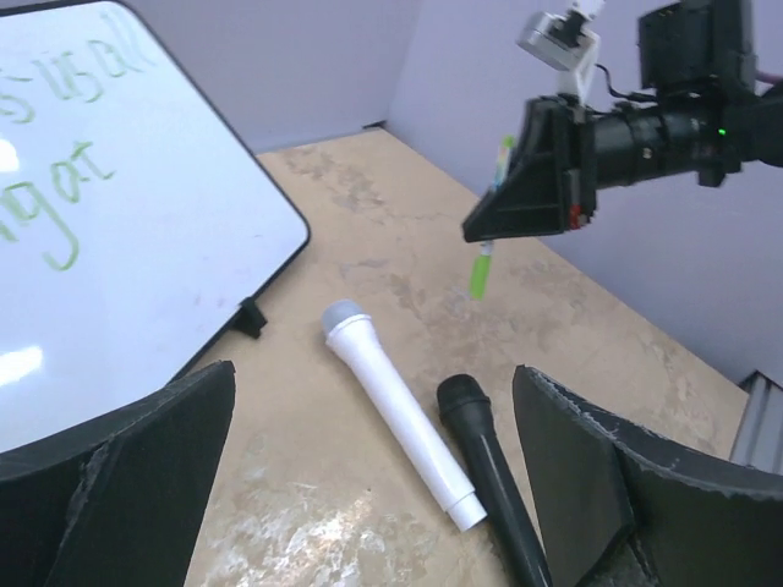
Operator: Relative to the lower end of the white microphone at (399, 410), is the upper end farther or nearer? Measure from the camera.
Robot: farther
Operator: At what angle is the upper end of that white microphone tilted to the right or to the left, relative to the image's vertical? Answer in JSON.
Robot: {"direction": "left", "degrees": 32}
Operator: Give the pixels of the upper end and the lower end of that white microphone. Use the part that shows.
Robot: (332, 304) and (473, 525)
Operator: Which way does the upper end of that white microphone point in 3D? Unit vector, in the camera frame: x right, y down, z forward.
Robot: x=-0.52, y=-0.74, z=0.43
